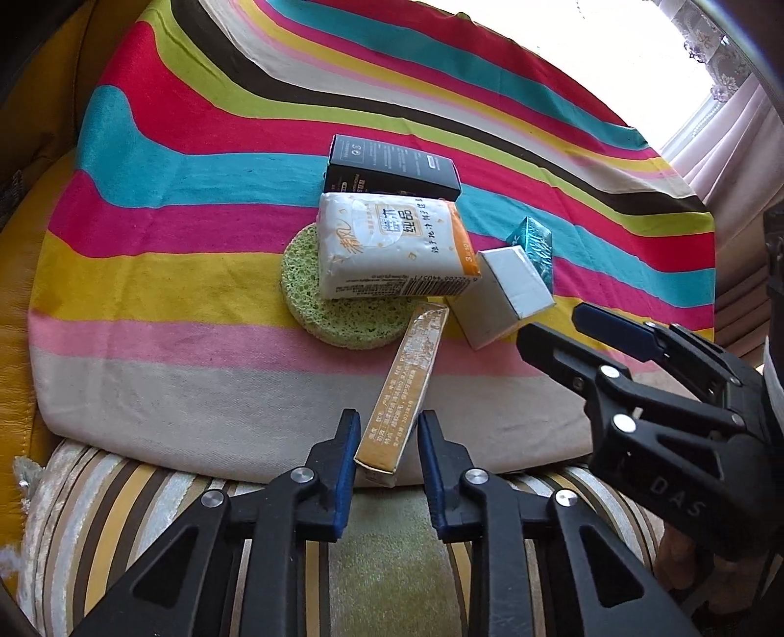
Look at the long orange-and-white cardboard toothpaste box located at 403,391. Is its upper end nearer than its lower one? No
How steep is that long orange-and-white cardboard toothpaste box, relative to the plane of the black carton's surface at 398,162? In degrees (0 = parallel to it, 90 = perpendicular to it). 12 deg
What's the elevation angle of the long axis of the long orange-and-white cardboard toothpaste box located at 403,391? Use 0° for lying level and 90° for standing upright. 10 deg
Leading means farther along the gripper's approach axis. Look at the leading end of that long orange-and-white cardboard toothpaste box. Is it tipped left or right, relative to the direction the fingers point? Right
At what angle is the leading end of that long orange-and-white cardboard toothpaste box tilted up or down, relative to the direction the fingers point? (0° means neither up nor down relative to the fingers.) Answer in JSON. {"direction": "up", "degrees": 36}
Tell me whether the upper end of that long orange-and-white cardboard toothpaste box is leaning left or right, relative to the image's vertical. Right
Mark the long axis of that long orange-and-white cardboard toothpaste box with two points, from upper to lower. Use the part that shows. 435,300 and 370,480
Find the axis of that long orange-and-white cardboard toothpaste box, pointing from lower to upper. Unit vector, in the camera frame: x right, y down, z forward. [0.31, -0.69, 0.65]
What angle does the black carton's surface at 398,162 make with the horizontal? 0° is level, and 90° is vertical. 2 deg
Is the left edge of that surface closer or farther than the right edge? Closer
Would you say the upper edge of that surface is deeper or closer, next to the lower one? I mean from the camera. Deeper
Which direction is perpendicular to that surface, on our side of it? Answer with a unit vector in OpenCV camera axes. [0.28, -0.40, -0.87]
